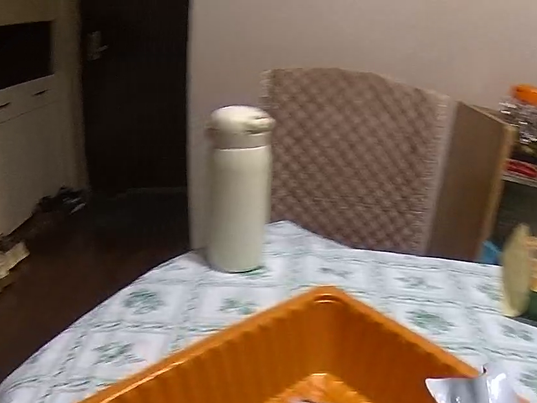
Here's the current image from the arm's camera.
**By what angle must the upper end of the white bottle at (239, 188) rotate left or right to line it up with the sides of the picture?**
Turn it 2° left.

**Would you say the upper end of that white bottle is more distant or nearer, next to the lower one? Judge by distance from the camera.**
Nearer.

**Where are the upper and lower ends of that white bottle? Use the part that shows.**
(243, 106) and (236, 272)

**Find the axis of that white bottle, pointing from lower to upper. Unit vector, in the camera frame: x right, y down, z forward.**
x=0.05, y=-0.94, z=-0.33

